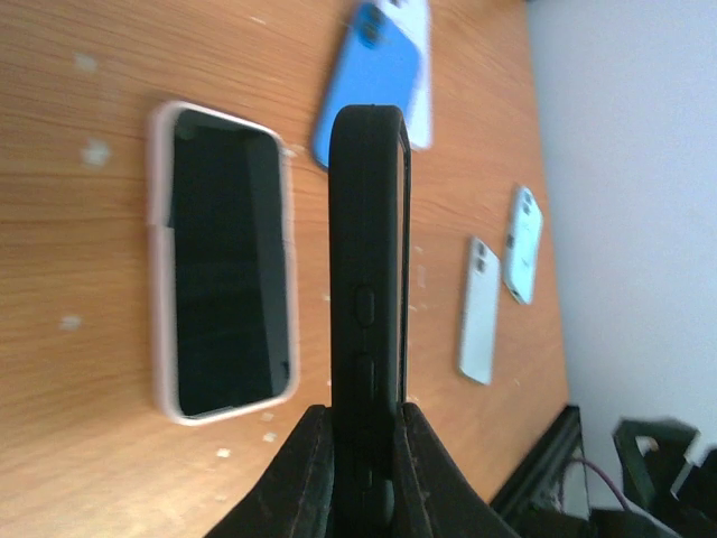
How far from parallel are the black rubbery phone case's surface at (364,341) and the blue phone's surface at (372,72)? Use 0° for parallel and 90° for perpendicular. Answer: 50°
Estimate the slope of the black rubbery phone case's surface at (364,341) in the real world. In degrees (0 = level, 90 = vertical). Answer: 60°
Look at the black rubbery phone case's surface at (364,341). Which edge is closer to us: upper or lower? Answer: Upper
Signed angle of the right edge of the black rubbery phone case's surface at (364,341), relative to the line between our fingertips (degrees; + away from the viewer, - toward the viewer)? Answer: -7
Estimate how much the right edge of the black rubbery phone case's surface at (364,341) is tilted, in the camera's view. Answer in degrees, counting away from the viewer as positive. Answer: -7
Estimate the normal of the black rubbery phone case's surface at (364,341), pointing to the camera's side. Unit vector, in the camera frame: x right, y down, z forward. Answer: x=-0.14, y=0.11, z=-0.99
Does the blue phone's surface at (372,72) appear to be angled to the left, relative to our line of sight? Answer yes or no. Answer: No
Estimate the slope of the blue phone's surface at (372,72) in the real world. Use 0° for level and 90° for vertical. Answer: 10°
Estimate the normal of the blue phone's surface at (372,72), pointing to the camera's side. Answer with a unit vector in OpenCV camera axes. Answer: x=0.66, y=-0.06, z=-0.75
